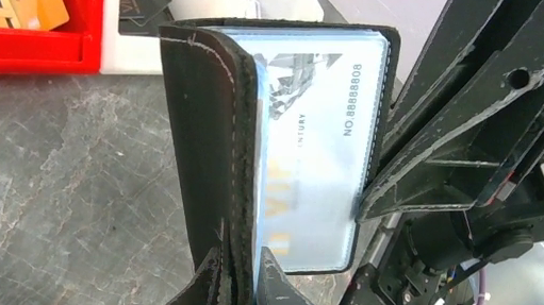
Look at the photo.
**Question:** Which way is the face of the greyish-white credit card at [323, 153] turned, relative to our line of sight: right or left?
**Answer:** Right

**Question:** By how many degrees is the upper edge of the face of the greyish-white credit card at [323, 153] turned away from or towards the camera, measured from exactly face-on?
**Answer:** Towards by 24°

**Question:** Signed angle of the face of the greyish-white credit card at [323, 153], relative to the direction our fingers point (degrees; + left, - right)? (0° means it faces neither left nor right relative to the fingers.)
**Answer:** -9

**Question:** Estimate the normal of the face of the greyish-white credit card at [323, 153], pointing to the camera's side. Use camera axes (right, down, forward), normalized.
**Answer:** x=0.20, y=0.39, z=-0.90

